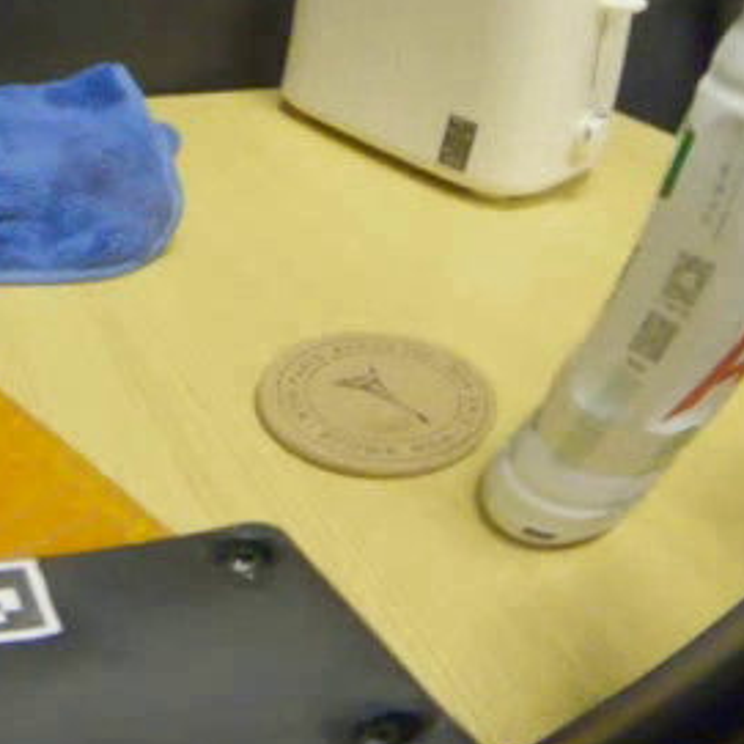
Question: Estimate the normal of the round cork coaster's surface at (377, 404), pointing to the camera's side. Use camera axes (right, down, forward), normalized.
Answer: x=0.23, y=-0.78, z=-0.58

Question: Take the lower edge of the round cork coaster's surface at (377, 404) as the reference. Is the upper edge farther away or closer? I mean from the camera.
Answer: farther away

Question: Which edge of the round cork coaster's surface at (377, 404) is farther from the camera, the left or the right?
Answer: the right edge

